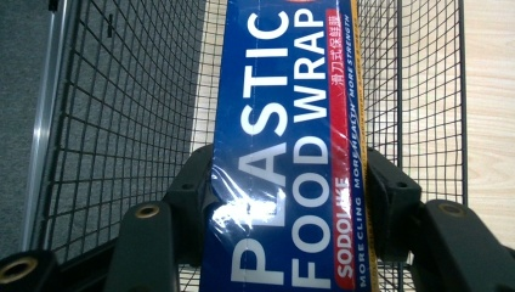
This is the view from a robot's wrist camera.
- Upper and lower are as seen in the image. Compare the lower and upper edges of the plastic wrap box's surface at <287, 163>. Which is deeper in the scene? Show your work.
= Normal (right, down, forward): [-0.10, -0.30, -0.95]
Result: upper
